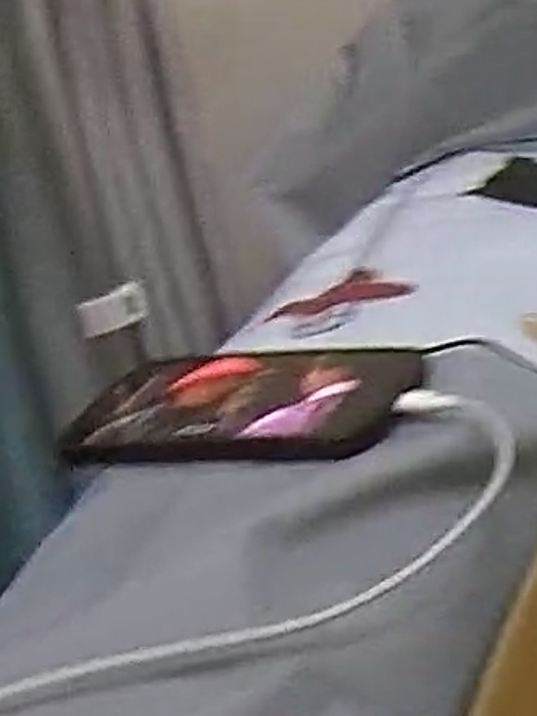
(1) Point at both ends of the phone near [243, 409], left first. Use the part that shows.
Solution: [63, 432] and [426, 397]
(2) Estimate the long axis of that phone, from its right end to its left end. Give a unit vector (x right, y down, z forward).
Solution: [-0.89, 0.03, 0.45]
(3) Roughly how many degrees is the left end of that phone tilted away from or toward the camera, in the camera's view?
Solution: away from the camera by 29 degrees
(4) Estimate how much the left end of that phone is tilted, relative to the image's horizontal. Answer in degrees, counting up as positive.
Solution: -6
